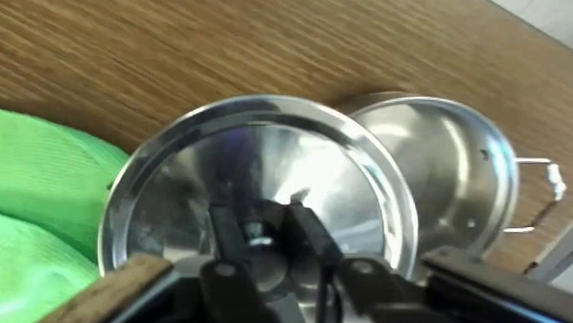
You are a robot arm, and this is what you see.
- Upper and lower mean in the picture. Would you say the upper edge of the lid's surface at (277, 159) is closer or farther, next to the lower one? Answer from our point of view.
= closer
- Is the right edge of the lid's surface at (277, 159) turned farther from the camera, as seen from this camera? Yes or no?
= yes
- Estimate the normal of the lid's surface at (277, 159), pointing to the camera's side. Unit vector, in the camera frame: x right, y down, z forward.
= (0.18, 0.27, -0.95)
